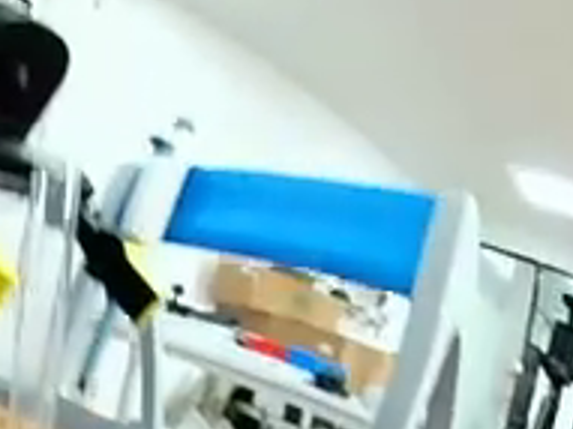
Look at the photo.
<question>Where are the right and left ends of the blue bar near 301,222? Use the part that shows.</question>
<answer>434,254 and 165,203</answer>
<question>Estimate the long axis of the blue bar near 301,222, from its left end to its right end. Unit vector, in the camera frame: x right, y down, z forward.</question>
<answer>(0.82, 0.09, -0.56)</answer>
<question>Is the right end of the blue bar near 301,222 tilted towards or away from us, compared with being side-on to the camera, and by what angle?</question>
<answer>35 degrees towards</answer>
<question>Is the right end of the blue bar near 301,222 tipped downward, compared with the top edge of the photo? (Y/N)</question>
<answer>Y</answer>
